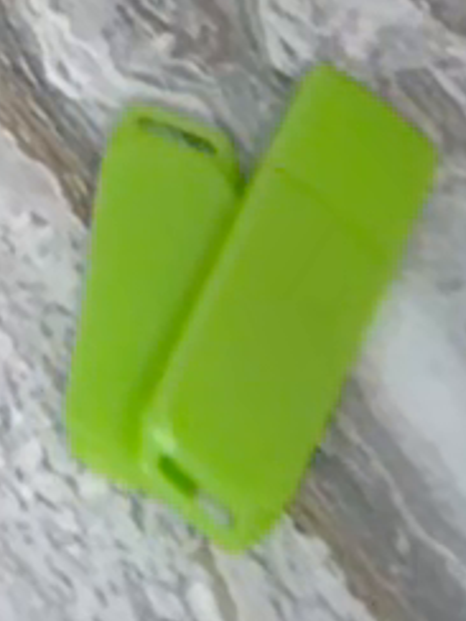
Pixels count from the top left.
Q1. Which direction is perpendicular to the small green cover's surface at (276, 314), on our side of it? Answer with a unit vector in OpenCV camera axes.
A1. x=0.31, y=-0.07, z=-0.95

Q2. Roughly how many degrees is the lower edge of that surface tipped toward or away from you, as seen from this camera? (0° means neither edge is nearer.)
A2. Toward me by 5°.

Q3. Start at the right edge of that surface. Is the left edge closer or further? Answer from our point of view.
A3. Closer.

